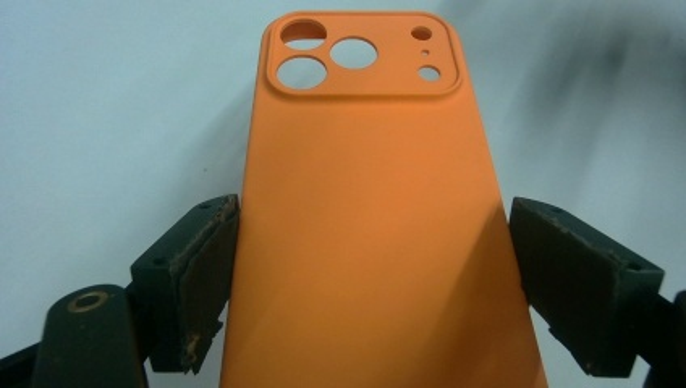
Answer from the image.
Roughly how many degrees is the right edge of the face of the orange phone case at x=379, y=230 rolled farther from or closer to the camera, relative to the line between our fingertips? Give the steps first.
Normal (right, down, forward): [0.05, -0.44, -0.90]
Line between the fingertips: [1.00, 0.00, 0.00]
Result: farther by 3 degrees

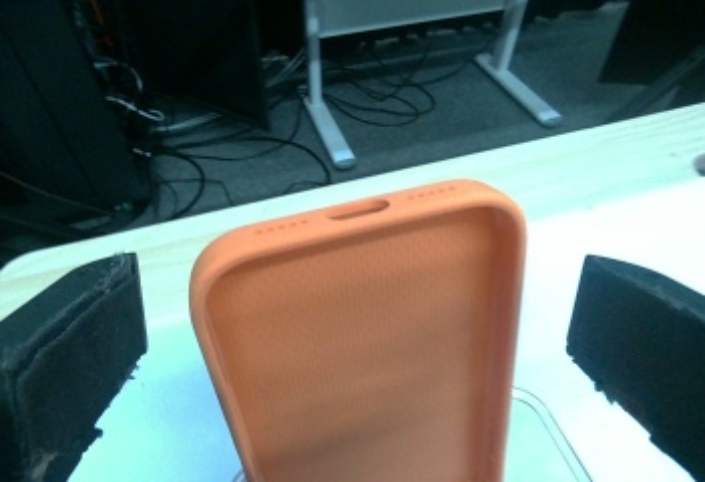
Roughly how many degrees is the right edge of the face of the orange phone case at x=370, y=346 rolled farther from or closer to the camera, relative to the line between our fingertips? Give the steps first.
Normal (right, down, forward): [0.25, 0.46, -0.85]
Line between the fingertips: [1.00, 0.00, 0.08]
Result: farther by 11 degrees

